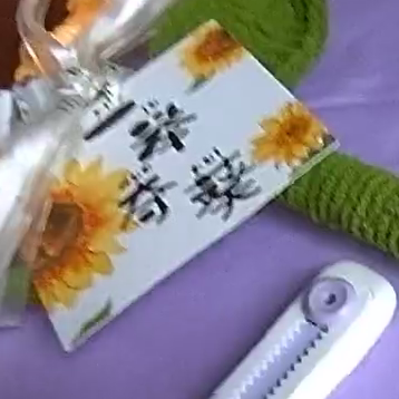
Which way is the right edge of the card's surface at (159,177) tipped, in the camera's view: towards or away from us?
Towards us
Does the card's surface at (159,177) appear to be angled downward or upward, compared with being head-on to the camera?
Upward
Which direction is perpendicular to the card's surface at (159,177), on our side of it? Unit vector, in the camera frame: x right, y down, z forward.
(-0.39, -0.51, -0.76)
